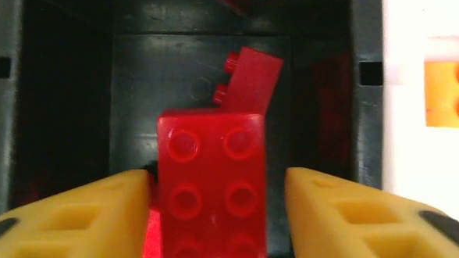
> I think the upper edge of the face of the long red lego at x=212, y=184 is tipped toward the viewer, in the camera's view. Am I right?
Yes
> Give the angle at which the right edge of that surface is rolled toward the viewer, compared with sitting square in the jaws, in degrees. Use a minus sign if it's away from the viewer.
-2
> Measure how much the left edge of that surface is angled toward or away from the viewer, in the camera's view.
2° toward
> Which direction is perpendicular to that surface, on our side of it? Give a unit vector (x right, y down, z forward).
[0.08, 0.19, -0.98]
